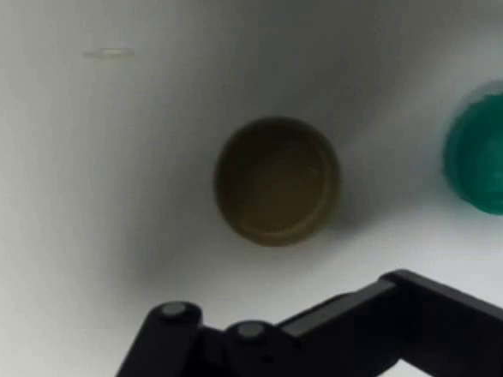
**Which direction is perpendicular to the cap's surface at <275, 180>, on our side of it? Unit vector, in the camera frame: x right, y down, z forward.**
x=0.14, y=0.15, z=-0.98

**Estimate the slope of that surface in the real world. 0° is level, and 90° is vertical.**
1°

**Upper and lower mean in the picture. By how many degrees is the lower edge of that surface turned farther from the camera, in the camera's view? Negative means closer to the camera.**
8

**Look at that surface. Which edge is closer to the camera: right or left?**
left

